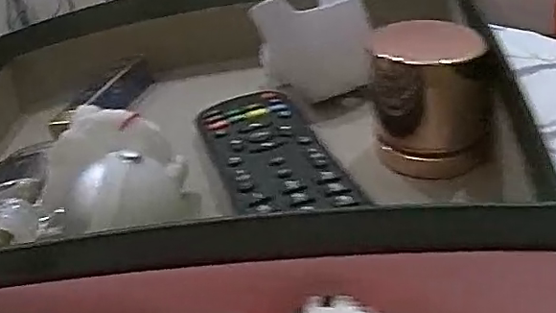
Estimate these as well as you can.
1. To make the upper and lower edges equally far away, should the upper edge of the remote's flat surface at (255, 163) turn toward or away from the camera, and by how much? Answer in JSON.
{"turn": "toward", "degrees": 59}
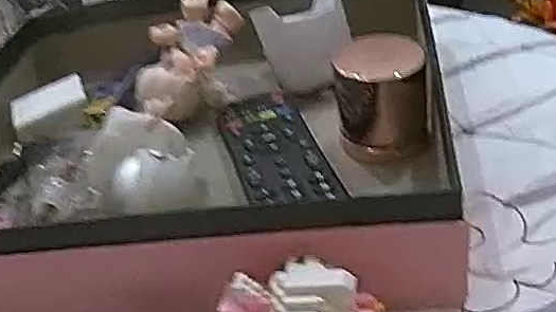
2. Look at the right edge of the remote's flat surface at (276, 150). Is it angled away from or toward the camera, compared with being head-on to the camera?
toward
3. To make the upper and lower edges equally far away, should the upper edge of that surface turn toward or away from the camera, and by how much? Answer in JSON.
{"turn": "toward", "degrees": 56}
